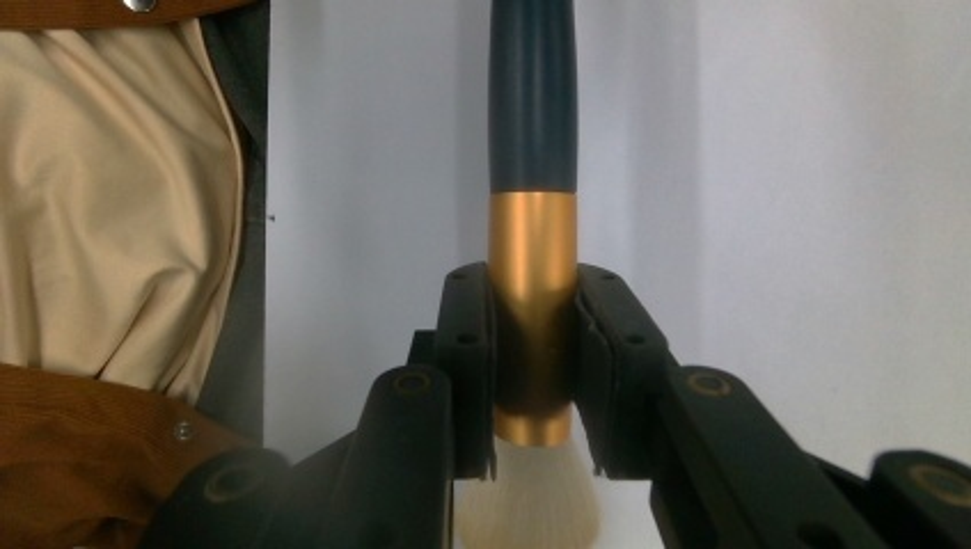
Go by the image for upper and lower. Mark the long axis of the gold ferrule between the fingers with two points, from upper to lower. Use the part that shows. <538, 192> and <528, 445>
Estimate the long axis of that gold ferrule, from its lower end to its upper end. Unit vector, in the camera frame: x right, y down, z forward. (0.03, -1.00, -0.09)
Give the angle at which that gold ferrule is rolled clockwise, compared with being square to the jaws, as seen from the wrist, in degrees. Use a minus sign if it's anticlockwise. 1
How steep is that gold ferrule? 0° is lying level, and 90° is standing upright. 3 degrees.
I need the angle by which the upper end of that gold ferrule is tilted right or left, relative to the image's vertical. Right by 2 degrees.
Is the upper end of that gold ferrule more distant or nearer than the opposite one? Nearer.
